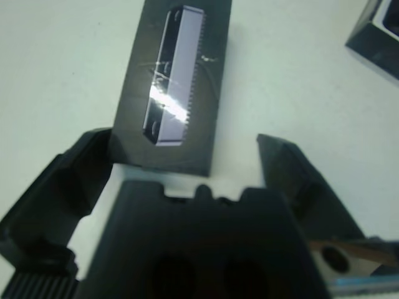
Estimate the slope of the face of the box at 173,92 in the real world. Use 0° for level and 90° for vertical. 2 degrees
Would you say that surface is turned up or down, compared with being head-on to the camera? up
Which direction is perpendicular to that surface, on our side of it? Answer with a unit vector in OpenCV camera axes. x=0.03, y=-0.23, z=-0.97
